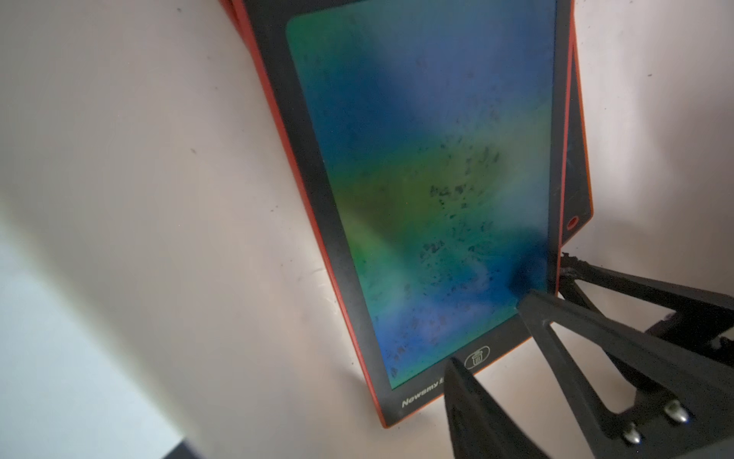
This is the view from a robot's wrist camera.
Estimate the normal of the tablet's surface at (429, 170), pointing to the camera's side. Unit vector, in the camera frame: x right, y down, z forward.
x=0.36, y=0.34, z=-0.87

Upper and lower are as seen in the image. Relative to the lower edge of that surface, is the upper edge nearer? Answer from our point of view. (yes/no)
Yes.

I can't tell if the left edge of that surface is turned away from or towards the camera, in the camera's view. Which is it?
Towards the camera.

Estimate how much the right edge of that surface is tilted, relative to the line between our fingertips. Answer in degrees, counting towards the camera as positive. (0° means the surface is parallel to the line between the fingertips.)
-20

